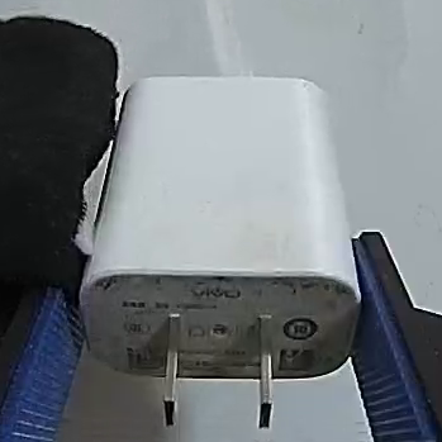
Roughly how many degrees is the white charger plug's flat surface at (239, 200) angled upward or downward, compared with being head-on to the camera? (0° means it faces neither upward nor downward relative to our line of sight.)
up by 34°
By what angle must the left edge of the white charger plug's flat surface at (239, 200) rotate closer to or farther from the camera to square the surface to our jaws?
turn it closer to the camera by 1°
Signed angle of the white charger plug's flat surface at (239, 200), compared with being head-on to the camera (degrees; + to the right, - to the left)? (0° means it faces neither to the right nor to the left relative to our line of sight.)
1
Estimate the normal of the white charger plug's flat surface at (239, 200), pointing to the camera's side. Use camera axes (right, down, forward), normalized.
x=0.00, y=-0.54, z=-0.84
